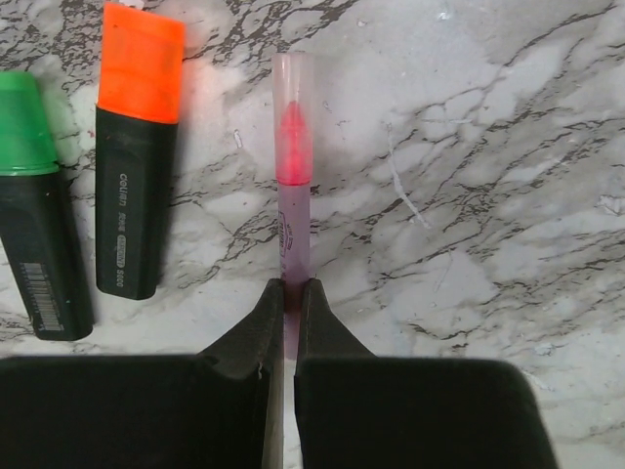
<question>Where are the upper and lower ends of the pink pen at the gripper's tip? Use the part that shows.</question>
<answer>(293, 53) and (295, 311)</answer>
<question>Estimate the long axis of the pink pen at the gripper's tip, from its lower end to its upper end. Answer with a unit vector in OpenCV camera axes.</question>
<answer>x=0.01, y=-0.93, z=-0.36</answer>
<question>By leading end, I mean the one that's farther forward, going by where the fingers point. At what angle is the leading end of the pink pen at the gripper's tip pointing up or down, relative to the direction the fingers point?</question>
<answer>up by 62 degrees</answer>
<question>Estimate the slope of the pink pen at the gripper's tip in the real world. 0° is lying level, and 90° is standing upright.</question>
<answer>2 degrees</answer>
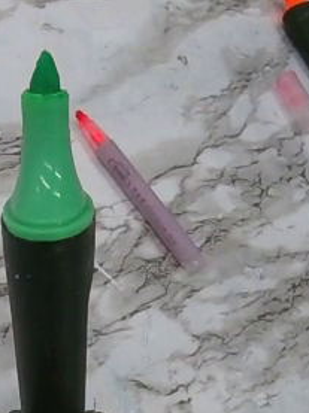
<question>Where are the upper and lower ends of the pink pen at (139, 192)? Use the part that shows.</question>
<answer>(77, 111) and (199, 269)</answer>
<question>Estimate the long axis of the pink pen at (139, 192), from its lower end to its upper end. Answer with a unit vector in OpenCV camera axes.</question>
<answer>x=-0.59, y=-0.74, z=0.32</answer>
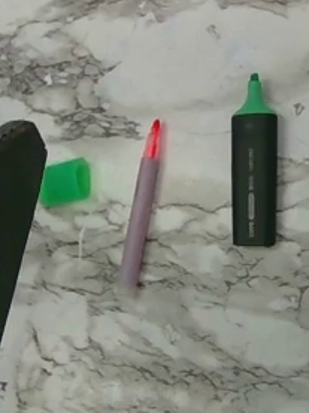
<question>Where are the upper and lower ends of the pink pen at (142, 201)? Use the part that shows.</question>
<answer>(158, 120) and (126, 288)</answer>
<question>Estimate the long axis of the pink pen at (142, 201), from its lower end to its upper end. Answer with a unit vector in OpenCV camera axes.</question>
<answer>x=0.17, y=-0.98, z=0.04</answer>
